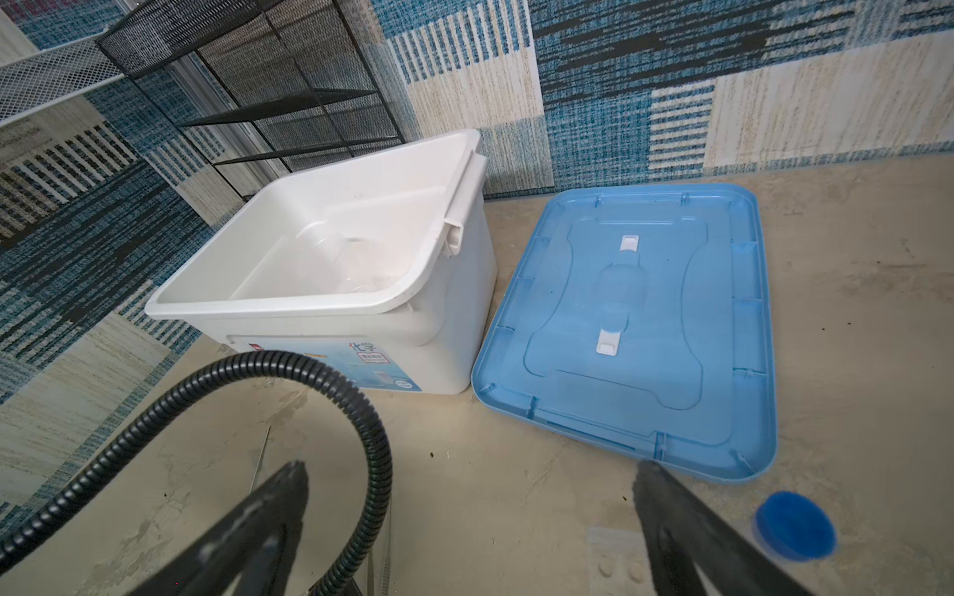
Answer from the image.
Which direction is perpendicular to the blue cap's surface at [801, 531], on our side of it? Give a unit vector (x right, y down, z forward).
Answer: (-0.46, -0.49, -0.74)
